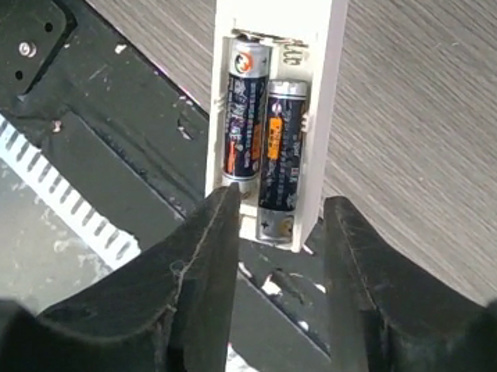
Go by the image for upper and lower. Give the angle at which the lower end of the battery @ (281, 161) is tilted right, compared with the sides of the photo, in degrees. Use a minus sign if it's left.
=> -5
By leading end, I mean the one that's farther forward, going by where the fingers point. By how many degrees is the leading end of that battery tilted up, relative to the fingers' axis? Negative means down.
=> 61
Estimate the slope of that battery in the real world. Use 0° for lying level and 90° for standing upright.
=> 10°
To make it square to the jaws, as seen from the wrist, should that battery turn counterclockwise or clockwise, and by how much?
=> Turn it 6° counterclockwise
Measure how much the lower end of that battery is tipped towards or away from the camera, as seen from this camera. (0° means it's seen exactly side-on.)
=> 24° away
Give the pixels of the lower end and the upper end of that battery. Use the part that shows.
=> (273, 244) and (289, 79)
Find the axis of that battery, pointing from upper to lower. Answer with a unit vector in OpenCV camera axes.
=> x=-0.06, y=0.89, z=0.45
